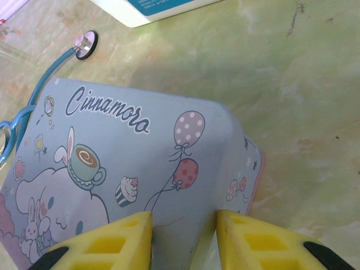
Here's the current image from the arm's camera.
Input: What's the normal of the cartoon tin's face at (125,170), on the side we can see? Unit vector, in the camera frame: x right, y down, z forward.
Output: [-0.53, -0.24, -0.81]
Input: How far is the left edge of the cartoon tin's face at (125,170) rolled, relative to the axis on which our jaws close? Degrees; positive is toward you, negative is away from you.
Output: -30
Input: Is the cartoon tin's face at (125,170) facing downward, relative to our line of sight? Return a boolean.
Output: false
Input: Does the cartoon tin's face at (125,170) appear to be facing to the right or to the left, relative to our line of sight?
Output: left
